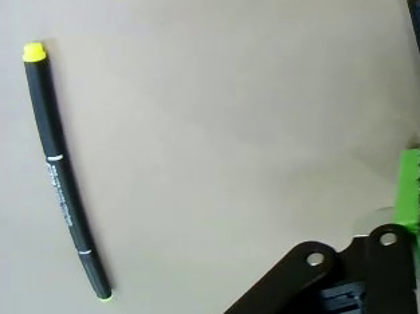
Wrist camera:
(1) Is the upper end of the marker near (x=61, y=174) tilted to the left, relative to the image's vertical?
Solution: yes
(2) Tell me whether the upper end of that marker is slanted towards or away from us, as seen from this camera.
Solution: towards
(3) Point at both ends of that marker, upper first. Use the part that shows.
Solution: (x=34, y=42) and (x=106, y=300)
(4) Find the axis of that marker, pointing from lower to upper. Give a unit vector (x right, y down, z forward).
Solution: [-0.09, -0.86, -0.50]
